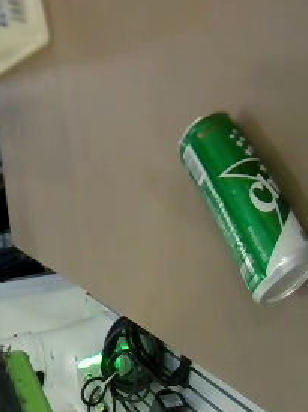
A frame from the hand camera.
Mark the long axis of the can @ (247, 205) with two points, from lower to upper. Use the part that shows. (287, 296) and (200, 117)
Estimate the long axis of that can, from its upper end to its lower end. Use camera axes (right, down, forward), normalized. x=0.35, y=0.79, z=-0.50
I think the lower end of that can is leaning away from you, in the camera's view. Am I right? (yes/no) no
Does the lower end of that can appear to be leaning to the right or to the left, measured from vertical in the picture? right
